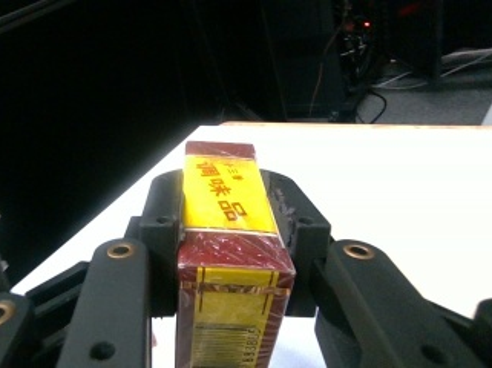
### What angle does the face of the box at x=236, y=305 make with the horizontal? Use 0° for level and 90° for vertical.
83 deg

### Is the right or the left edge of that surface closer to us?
The left edge

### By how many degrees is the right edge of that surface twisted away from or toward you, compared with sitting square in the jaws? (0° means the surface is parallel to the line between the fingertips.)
1 deg away from me

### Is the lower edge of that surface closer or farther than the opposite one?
Farther

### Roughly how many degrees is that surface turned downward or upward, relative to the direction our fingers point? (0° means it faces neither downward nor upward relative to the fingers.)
7 deg downward

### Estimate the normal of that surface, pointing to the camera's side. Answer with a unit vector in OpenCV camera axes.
(0.18, 0.42, -0.89)

